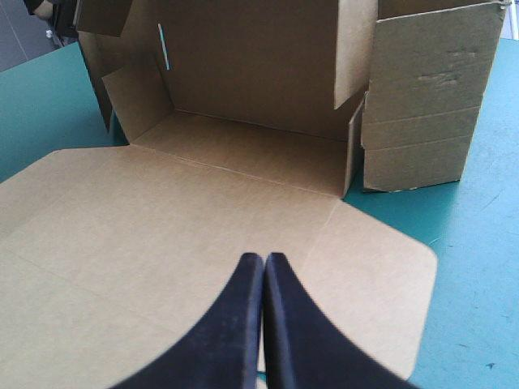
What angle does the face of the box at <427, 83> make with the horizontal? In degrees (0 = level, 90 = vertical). 90°
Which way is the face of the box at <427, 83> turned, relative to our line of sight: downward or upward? down
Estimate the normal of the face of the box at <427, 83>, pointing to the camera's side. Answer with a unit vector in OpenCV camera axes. [0.04, 0.66, -0.75]
